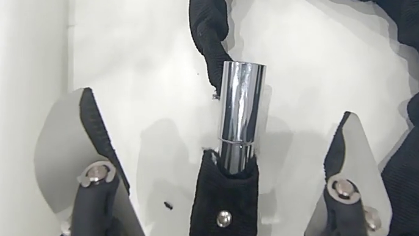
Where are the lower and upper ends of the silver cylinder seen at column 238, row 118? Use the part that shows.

column 233, row 175 and column 243, row 62

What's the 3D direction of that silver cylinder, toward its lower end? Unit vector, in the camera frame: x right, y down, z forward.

[-0.08, 0.99, 0.10]

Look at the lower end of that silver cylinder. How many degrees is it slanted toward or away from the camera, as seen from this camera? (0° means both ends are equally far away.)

Away by 6 deg

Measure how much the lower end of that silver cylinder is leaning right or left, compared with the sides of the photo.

Left by 5 deg

